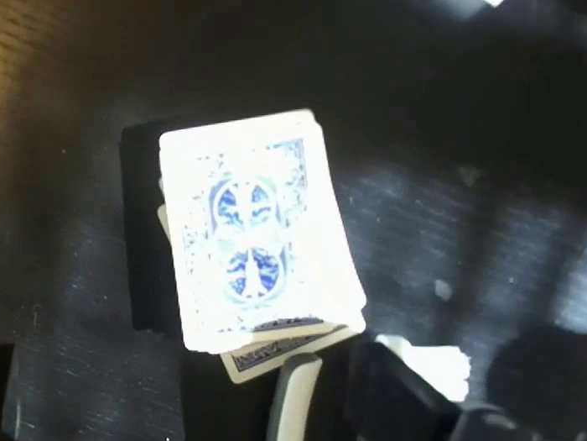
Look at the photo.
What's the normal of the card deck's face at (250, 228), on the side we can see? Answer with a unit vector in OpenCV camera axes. (0.31, -0.03, -0.95)
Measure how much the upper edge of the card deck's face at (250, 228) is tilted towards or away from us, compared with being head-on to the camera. 1 degree away from us
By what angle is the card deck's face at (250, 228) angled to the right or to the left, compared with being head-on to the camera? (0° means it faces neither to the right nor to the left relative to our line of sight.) 15 degrees to the right
